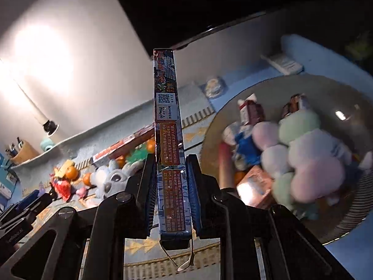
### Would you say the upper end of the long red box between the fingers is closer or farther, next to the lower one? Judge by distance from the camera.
Farther.

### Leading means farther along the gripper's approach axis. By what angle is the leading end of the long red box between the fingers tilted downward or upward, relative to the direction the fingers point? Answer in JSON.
{"direction": "up", "degrees": 36}

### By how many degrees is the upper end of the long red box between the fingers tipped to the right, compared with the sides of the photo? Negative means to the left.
-4

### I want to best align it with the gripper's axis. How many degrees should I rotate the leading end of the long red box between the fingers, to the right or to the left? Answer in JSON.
{"turn": "right", "degrees": 4}

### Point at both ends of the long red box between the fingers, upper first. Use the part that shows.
x=163, y=48 and x=176, y=240

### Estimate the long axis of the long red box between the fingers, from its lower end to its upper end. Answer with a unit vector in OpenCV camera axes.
[-0.11, -0.86, 0.49]

